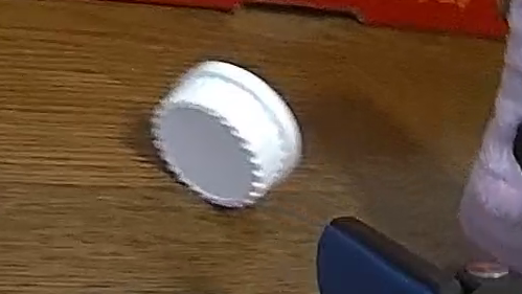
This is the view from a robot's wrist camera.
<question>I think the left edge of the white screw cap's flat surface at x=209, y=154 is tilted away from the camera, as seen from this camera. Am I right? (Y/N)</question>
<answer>Y</answer>
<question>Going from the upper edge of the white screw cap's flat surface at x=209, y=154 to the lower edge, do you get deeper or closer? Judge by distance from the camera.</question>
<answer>deeper</answer>
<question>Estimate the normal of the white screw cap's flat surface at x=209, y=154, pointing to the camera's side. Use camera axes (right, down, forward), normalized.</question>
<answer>[-0.52, 0.51, -0.68]</answer>
